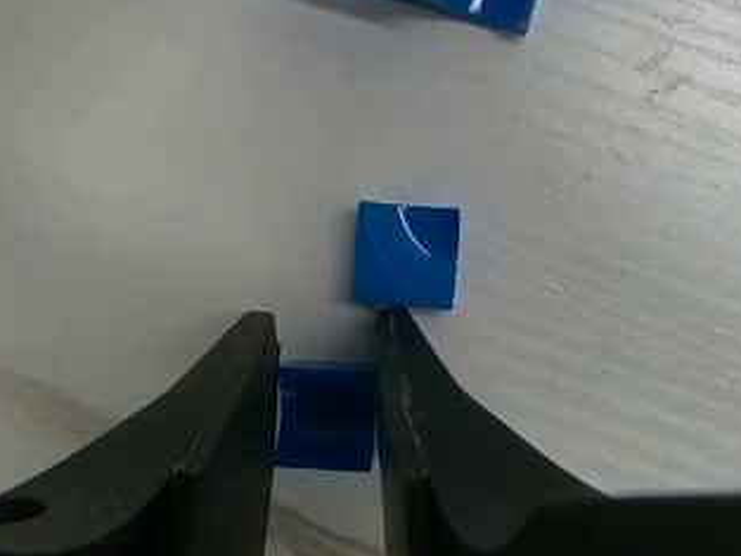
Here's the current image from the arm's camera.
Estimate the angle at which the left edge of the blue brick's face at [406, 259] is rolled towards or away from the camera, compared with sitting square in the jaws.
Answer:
away by 5°
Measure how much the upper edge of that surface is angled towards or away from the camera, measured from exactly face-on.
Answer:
towards by 1°
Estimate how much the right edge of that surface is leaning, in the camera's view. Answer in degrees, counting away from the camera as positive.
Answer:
-3
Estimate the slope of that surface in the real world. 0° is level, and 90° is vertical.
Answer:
1°
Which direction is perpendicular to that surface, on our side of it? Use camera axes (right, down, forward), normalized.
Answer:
[-0.08, 0.04, -1.00]
